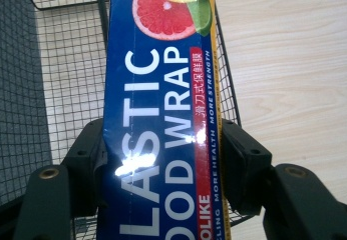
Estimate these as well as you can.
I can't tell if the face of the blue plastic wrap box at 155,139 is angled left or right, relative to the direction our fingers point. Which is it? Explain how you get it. Normal (right, down, forward): [0.03, -0.24, -0.97]
Fingers: [-0.15, -0.30, 0.94]
Result: left
